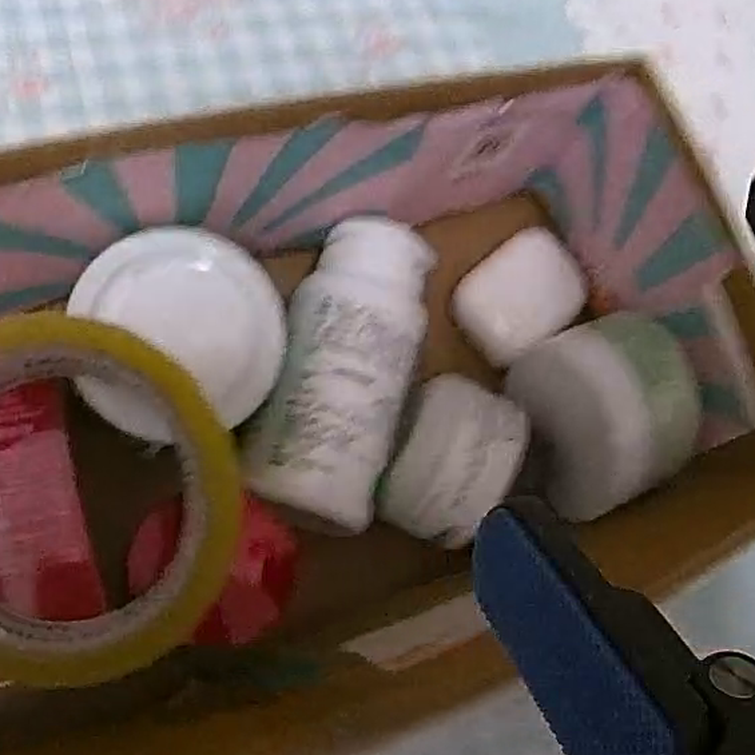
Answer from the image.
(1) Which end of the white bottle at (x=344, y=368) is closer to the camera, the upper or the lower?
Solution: The lower end.
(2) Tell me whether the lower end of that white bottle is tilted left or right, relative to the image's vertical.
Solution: Left.
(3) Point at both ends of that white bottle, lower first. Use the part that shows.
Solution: (x=295, y=515) and (x=387, y=219)
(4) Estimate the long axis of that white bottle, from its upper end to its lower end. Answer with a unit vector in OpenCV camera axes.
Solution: (-0.26, 0.89, -0.37)
